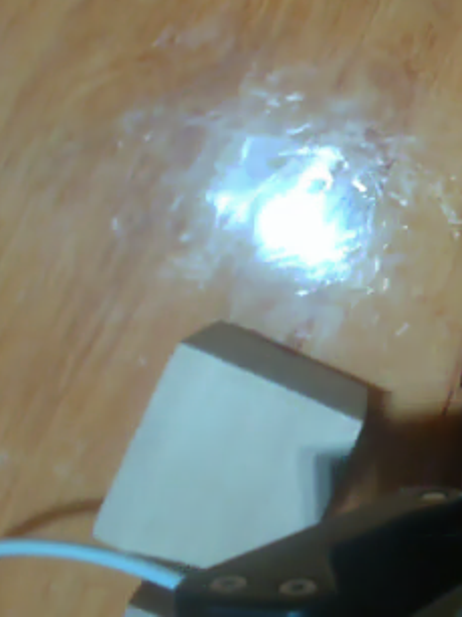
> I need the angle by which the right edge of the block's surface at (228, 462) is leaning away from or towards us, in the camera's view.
9 degrees towards
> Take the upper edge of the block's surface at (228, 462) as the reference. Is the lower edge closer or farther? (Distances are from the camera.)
Farther
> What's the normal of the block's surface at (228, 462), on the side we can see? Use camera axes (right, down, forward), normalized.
(-0.16, 0.10, -0.98)
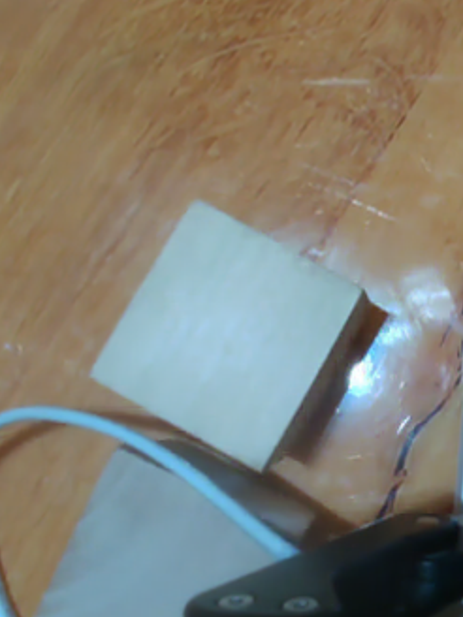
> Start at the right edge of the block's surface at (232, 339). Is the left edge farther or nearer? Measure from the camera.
Farther
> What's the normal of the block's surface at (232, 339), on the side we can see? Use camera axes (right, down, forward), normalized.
(-0.19, -0.09, -0.98)
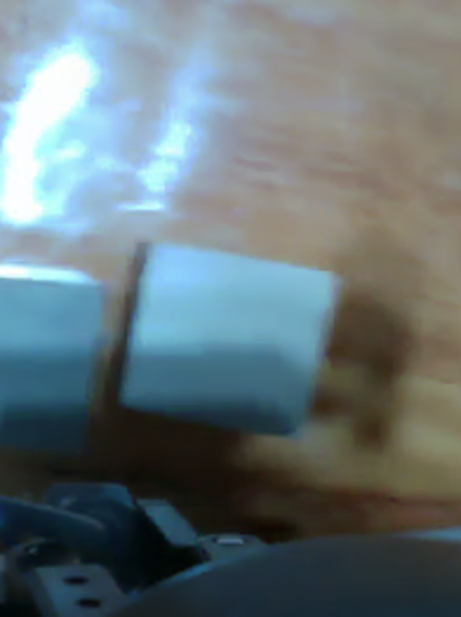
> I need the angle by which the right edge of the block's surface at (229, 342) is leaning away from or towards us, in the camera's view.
10 degrees away
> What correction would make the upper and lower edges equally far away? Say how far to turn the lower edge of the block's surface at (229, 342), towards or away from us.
Turn it 6 degrees towards us
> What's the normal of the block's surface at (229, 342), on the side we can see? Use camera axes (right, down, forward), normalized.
(0.17, 0.08, -0.98)
